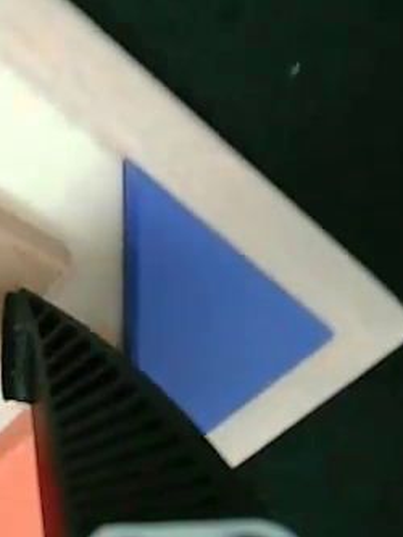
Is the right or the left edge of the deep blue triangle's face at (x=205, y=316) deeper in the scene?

the right edge

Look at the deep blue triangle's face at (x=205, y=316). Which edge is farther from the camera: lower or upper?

the lower edge

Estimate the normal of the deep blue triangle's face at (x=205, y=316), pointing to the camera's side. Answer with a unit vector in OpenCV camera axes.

[0.22, 0.51, -0.83]

